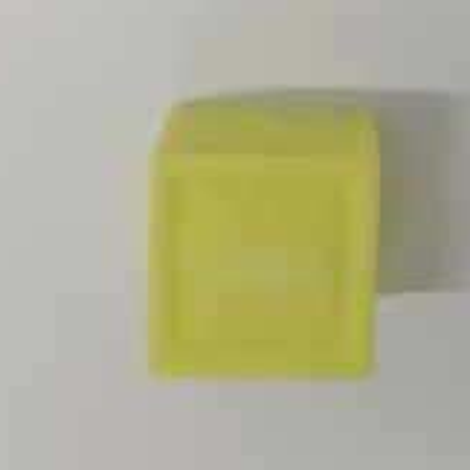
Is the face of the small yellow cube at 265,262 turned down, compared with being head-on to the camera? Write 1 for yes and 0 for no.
1
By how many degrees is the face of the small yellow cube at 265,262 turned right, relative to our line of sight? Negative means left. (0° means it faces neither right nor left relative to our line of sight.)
-6
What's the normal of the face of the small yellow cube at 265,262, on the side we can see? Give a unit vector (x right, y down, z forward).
[-0.12, 0.32, -0.94]
